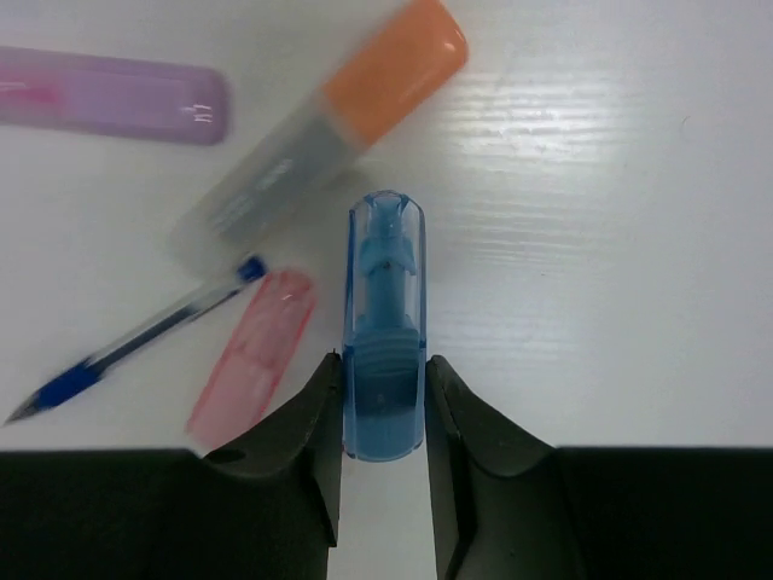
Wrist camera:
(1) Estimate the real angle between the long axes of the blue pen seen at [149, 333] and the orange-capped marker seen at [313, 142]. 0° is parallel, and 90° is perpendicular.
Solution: 14 degrees
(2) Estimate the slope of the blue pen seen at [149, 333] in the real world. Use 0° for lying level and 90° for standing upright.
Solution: 3 degrees
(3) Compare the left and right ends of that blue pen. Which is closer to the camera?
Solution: right
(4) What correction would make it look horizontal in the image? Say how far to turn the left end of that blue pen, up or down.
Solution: turn it up by 31 degrees
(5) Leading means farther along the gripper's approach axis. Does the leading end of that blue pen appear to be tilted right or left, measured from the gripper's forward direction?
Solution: right
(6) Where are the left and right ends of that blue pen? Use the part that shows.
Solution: [4, 421] and [263, 263]
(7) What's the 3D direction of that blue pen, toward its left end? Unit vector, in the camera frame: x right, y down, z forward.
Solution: [-0.86, 0.49, 0.16]
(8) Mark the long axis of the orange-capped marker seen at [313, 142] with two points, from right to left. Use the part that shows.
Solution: [453, 20] and [181, 259]
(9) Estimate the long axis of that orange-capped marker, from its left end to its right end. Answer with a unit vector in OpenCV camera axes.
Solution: [0.77, -0.51, -0.38]
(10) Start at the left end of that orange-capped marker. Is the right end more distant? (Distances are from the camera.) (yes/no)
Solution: no
